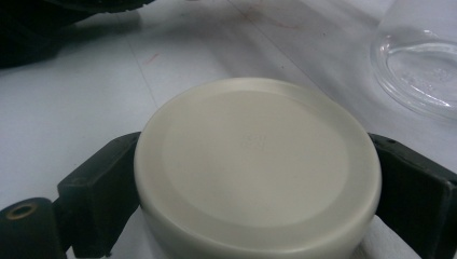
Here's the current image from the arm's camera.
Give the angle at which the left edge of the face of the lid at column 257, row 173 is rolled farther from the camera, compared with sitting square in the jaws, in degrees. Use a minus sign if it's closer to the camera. 1
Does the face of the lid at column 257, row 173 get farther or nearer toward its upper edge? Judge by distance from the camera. farther
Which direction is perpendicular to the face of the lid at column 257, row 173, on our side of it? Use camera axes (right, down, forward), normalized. x=-0.01, y=-0.67, z=-0.74
